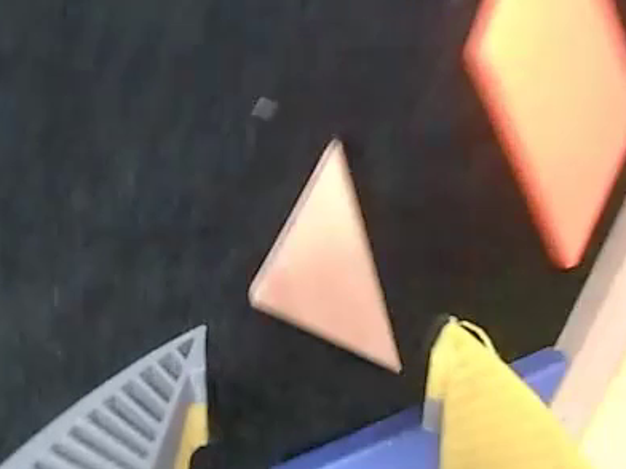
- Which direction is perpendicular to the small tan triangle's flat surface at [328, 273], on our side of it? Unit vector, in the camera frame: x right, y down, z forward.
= x=0.14, y=0.20, z=-0.97
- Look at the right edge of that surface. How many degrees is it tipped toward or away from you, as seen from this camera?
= 9° away.
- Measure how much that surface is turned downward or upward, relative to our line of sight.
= 14° down.
